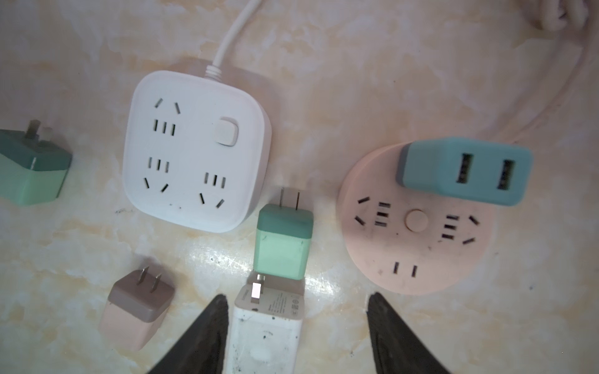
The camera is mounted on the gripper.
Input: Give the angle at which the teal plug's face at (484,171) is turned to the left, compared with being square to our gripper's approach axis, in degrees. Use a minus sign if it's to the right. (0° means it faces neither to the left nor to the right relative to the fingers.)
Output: 5
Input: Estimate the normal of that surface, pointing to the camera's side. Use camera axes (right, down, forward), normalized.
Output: (-0.06, 0.11, -0.99)
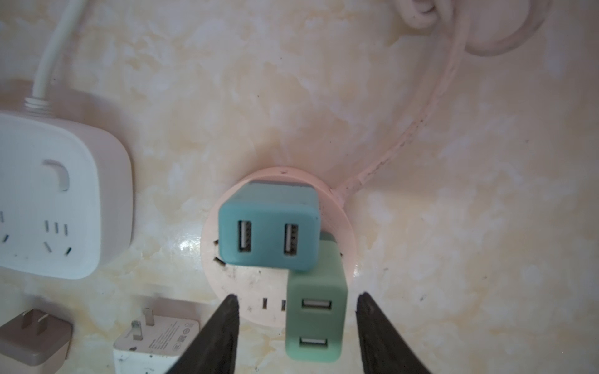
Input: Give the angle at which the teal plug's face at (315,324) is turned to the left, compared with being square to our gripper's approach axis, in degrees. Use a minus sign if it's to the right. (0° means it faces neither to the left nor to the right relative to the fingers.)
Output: 2
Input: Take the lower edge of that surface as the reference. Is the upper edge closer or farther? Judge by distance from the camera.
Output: closer
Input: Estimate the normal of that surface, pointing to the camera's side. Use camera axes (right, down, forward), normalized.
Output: (-0.01, 0.23, -0.97)
